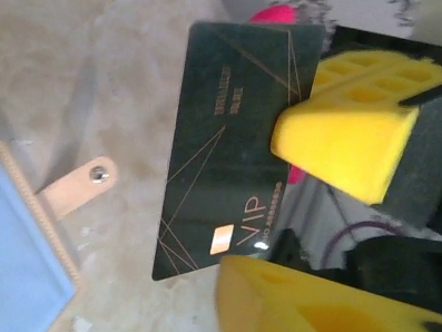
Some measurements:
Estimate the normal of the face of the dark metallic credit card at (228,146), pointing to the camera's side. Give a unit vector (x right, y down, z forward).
(0.62, 0.41, -0.67)
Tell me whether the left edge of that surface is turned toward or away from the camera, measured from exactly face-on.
toward
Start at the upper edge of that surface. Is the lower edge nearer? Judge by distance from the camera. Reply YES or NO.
NO
